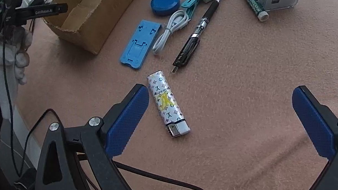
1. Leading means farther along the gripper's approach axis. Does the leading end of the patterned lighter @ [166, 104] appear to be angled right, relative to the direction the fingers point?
No.
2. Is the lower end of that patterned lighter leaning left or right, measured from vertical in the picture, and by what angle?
25° right.
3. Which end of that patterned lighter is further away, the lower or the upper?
Upper.
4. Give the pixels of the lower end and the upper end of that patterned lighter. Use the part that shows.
[182, 135] and [153, 73]
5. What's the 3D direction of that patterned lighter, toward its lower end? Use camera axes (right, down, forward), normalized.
[0.38, 0.85, -0.38]
